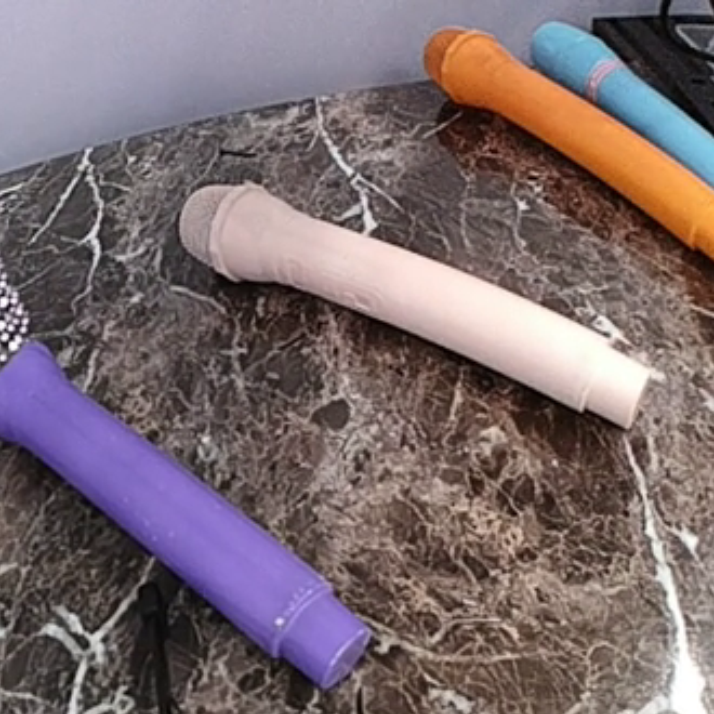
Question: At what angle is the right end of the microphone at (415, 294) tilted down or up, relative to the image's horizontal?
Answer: Down by 22 degrees.

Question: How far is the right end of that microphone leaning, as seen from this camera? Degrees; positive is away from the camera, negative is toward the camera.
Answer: -23

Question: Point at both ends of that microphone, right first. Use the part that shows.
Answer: (641, 401) and (182, 212)

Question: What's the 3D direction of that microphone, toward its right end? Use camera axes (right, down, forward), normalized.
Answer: (0.84, 0.37, -0.40)

